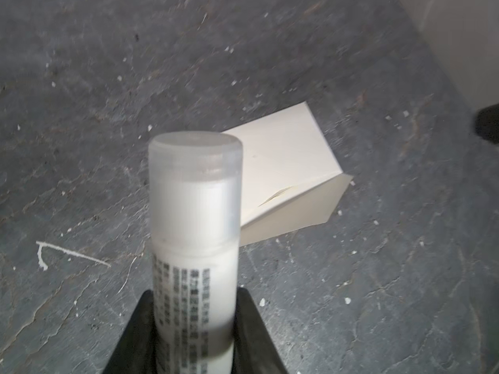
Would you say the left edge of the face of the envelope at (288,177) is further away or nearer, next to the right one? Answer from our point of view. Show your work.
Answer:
Normal (right, down, forward): x=0.46, y=-0.24, z=-0.85
Result: Nearer
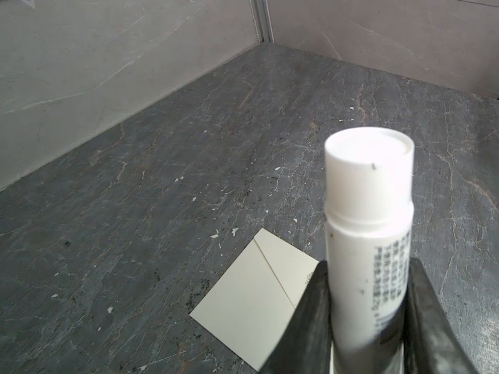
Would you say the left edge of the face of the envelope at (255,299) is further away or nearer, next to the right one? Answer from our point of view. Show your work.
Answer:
Normal (right, down, forward): x=-0.26, y=-0.61, z=-0.74
Result: Further away
